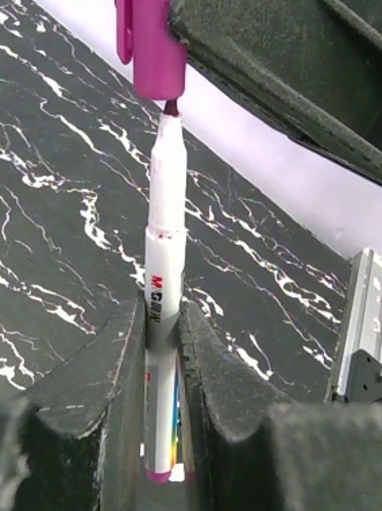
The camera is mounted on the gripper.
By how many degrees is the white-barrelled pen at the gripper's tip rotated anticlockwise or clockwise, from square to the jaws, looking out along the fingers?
2° clockwise
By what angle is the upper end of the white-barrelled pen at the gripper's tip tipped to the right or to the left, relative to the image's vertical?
2° to the right
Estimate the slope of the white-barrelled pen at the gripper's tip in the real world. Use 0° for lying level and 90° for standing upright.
56°
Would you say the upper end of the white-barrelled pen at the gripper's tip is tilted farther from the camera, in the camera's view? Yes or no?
No
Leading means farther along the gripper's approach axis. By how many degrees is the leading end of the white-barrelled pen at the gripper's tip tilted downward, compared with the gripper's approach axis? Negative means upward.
-71
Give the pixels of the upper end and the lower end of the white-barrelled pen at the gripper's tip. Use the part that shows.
(172, 103) and (156, 481)
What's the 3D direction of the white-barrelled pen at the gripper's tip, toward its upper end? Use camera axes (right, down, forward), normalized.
x=0.06, y=-0.85, z=-0.52
